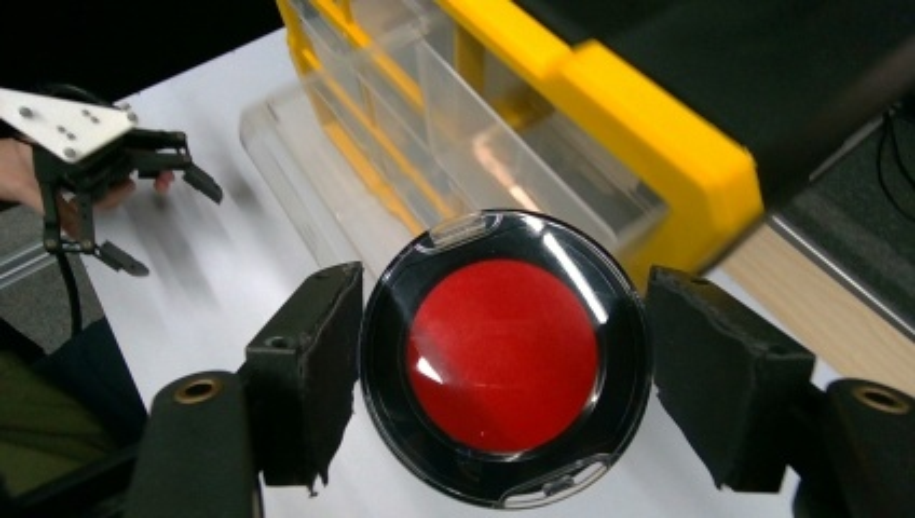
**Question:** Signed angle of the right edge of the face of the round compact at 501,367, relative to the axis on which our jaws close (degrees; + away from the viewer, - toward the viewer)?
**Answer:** 0

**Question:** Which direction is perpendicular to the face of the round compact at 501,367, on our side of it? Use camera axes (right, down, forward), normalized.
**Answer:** [0.01, -0.19, -0.98]

